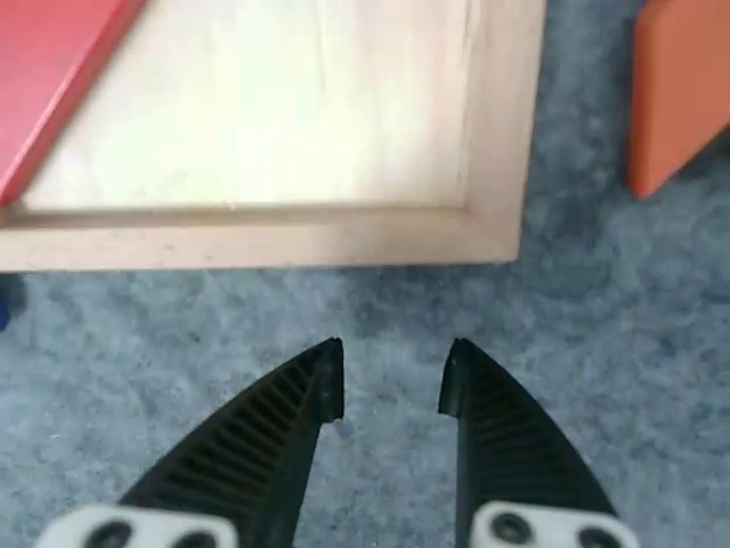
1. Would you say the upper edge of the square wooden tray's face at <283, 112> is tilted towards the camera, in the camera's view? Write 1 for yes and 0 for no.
1
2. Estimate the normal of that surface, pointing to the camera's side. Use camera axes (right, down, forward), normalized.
(0.00, 0.43, -0.90)
